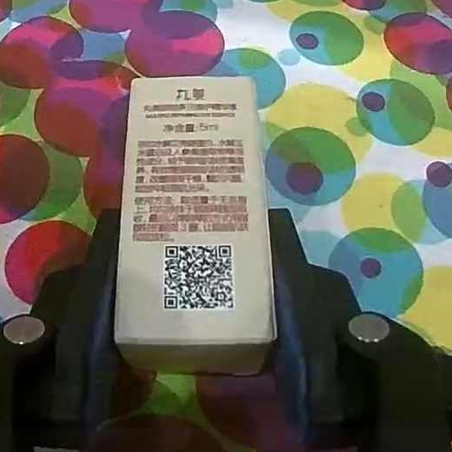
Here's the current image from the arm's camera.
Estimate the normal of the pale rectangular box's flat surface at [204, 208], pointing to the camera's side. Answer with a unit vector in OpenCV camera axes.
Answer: x=0.01, y=-0.41, z=-0.91
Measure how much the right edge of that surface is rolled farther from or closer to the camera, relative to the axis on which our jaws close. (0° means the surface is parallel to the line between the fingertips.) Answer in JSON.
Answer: {"direction": "closer", "degrees": 3}
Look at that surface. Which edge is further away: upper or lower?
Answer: Upper.
